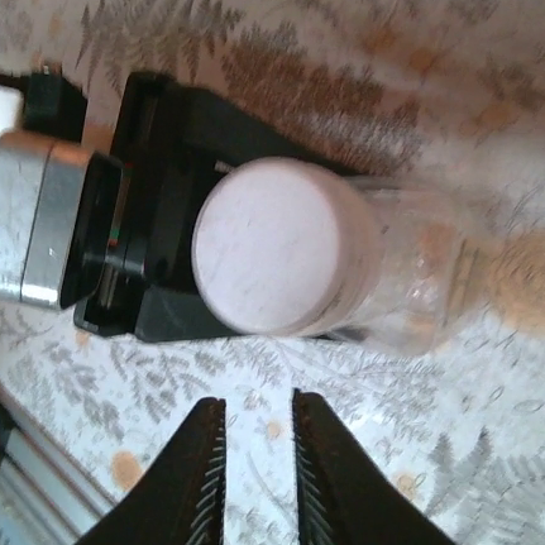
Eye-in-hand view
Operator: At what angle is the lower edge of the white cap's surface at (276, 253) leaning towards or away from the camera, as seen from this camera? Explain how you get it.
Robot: Normal (right, down, forward): x=-0.43, y=-0.02, z=-0.90
Result: 4 degrees towards the camera.
